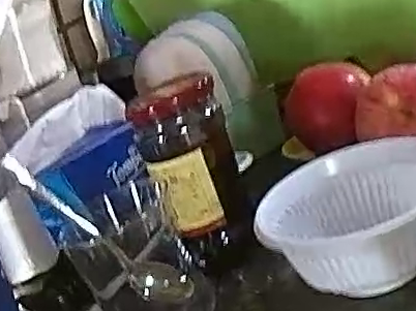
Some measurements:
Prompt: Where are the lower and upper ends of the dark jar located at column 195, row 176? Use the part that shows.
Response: column 229, row 267 and column 165, row 83

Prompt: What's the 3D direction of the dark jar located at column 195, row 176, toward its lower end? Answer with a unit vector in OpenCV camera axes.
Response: x=0.34, y=0.91, z=0.24

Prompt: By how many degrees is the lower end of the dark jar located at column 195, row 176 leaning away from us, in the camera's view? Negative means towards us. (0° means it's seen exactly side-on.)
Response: 15

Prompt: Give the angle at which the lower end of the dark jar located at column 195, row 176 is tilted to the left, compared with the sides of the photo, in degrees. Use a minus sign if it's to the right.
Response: -19

